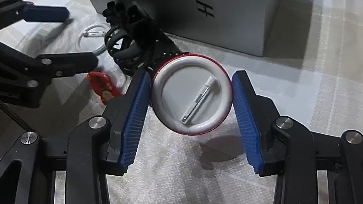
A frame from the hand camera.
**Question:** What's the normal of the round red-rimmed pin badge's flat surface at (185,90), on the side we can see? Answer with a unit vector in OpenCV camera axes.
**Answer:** [-0.14, 0.05, -0.99]

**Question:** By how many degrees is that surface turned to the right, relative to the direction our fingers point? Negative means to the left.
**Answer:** -6

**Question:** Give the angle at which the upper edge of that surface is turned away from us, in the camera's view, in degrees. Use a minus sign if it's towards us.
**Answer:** 0

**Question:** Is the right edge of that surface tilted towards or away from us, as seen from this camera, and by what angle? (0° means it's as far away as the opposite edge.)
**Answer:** Towards by 7°

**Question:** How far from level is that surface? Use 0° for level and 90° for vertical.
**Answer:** 29°

